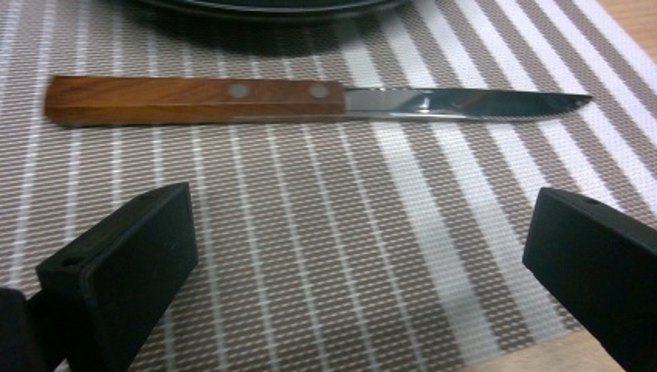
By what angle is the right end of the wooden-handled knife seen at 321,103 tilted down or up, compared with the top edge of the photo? Down by 1 degree.
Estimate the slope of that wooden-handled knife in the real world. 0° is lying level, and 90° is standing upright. 3 degrees.
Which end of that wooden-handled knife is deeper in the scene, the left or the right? Right.
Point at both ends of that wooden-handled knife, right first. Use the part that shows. 589,108 and 42,99
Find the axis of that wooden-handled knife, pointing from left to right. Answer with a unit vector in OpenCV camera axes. [0.99, -0.02, 0.17]
